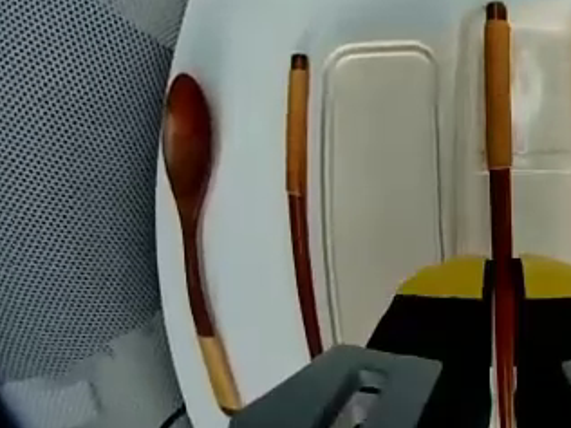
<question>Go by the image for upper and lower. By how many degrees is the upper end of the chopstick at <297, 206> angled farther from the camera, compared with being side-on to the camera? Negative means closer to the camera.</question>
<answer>-5</answer>
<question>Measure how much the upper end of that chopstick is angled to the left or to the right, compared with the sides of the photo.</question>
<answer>To the left by 3°.</answer>
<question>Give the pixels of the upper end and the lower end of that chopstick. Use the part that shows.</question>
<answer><300, 54> and <316, 356></answer>
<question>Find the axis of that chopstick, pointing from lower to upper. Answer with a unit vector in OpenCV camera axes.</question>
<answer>x=-0.02, y=-1.00, z=-0.09</answer>
